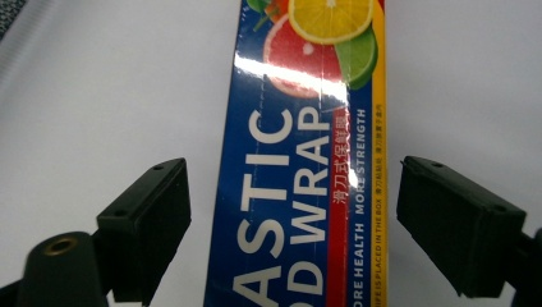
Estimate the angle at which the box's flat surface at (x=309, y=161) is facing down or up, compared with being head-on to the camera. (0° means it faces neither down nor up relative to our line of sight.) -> 12° up
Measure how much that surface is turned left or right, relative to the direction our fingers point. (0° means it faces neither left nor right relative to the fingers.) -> 12° left
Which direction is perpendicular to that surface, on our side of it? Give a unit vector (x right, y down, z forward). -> [-0.17, -0.23, -0.96]
